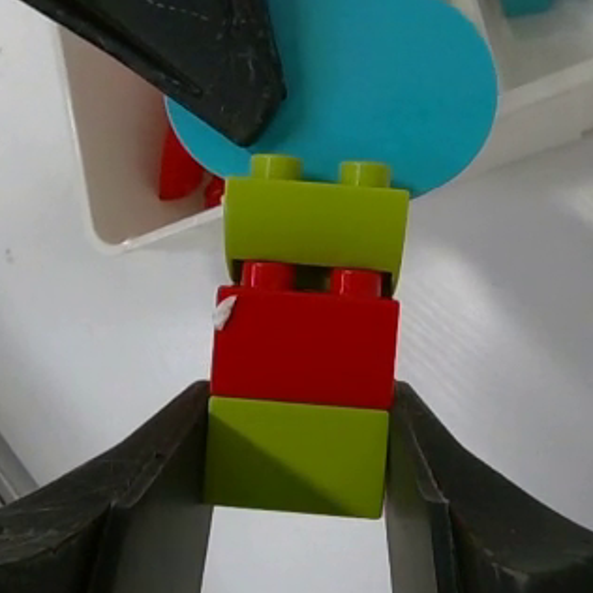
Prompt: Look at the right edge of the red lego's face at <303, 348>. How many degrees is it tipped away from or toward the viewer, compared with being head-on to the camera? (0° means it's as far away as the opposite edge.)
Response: 3° toward

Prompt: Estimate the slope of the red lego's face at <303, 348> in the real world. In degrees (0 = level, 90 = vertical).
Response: 23°

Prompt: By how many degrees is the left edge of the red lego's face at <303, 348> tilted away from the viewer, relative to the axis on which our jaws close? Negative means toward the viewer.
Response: 0

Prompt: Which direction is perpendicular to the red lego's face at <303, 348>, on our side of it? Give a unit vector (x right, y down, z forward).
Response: x=-0.06, y=-0.01, z=-1.00

